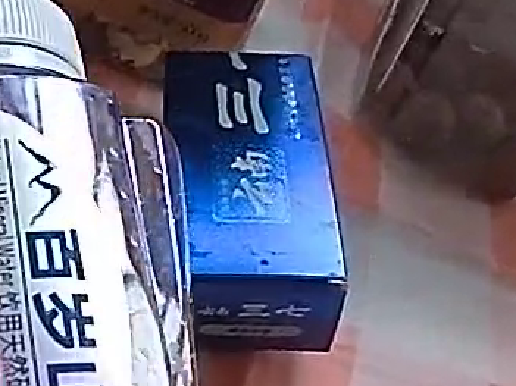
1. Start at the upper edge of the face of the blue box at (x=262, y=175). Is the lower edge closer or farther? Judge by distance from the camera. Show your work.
Normal (right, down, forward): (0.16, -0.66, -0.73)
Result: closer
